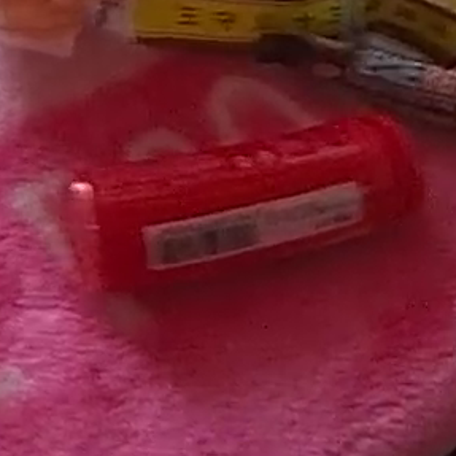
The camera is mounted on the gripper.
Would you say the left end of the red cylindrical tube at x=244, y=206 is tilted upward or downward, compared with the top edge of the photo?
down
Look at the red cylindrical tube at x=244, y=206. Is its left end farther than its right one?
no
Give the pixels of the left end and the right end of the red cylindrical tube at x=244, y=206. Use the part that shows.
x=70, y=244 and x=415, y=154
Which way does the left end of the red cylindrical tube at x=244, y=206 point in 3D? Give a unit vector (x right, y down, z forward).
(-0.89, 0.25, -0.37)
